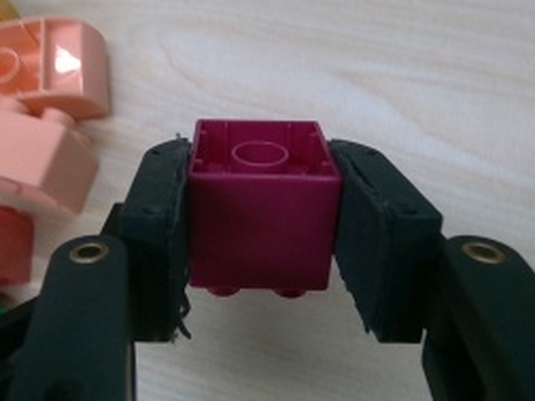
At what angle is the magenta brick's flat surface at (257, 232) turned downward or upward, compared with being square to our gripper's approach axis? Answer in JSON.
{"direction": "down", "degrees": 4}

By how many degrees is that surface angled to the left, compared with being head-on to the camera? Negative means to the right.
-1

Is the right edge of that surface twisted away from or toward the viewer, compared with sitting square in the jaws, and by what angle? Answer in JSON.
{"direction": "toward", "degrees": 4}

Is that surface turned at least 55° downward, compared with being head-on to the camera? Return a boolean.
False

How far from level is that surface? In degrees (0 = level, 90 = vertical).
44°.

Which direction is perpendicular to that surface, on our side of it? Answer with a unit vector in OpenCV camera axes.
[0.03, 0.48, -0.88]

